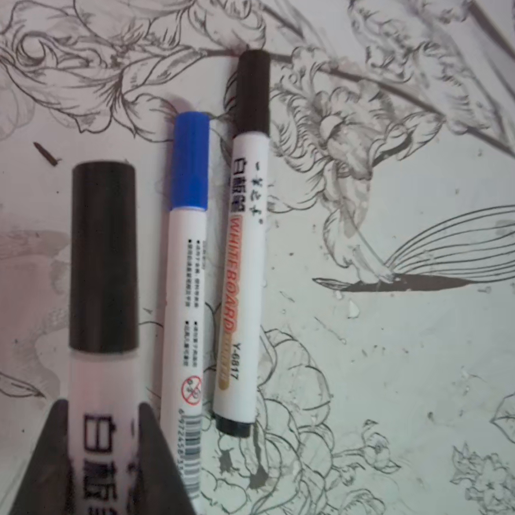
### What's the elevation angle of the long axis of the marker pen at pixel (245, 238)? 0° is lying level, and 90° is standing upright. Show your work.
Ends: upper (255, 50); lower (233, 435)
Axis, lower to upper (right, down, forward): (0.07, -0.99, 0.11)
Up: (0.62, -0.03, -0.78)
Result: 0°

